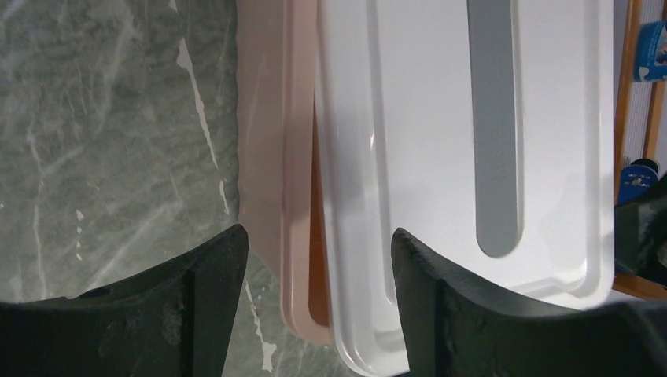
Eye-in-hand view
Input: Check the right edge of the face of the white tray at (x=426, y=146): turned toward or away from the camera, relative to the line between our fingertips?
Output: away from the camera
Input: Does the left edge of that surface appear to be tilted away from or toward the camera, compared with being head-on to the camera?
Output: toward the camera
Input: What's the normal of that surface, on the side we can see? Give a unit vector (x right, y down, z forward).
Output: x=0.37, y=0.11, z=-0.92
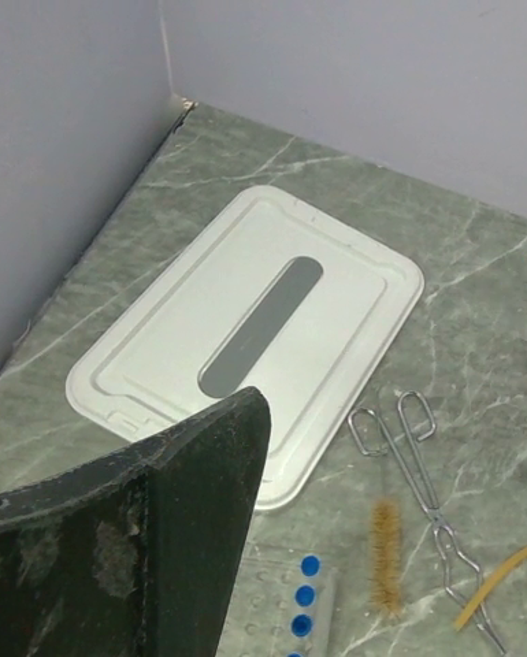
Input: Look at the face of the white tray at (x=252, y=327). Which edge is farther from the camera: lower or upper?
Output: the upper edge
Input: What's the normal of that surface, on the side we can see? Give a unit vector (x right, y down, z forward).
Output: x=-0.03, y=-0.47, z=-0.88
